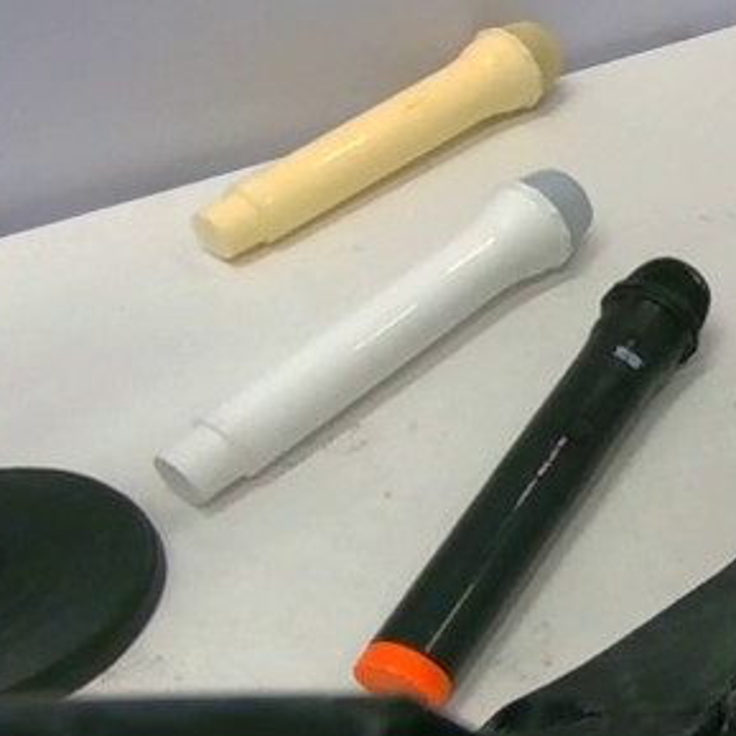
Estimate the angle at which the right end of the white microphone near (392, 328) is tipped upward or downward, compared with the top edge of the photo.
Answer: 37° upward.
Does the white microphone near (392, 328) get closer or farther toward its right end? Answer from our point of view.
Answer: Farther.
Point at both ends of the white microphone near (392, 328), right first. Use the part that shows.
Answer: (582, 187) and (177, 489)
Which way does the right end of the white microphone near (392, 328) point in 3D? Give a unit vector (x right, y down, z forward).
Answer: (0.70, -0.60, 0.38)
